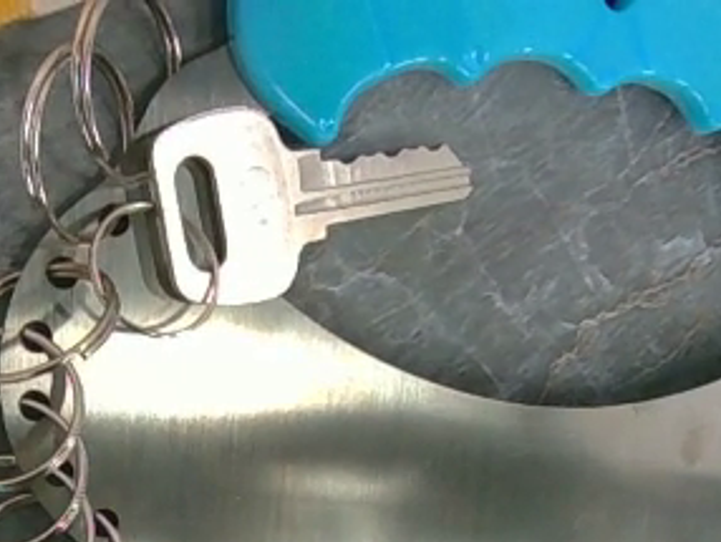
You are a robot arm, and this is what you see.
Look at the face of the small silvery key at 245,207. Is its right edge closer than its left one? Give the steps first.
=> Normal (right, down, forward): [0.49, 0.01, -0.87]
Result: no
